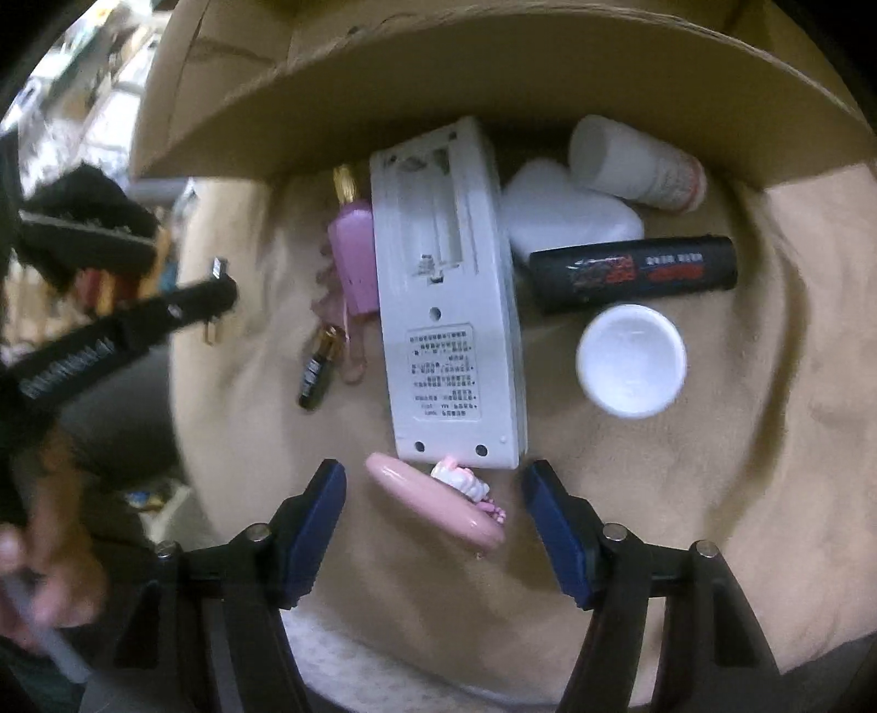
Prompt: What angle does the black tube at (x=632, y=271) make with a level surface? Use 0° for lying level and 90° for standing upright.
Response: 9 degrees

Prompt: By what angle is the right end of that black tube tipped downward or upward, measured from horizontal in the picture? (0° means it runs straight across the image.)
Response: upward by 7 degrees

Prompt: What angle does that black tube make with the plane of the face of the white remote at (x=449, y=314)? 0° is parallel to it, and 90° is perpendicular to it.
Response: 14 degrees

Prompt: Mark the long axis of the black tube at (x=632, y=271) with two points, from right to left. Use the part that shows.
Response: (x=738, y=261) and (x=525, y=287)

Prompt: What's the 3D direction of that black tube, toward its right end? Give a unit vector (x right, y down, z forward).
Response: [0.96, -0.18, -0.22]

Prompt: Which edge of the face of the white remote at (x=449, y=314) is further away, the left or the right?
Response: the left edge

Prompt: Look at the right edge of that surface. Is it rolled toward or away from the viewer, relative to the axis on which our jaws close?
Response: toward the viewer

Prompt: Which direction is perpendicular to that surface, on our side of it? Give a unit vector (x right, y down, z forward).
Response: [-0.45, 0.05, -0.89]

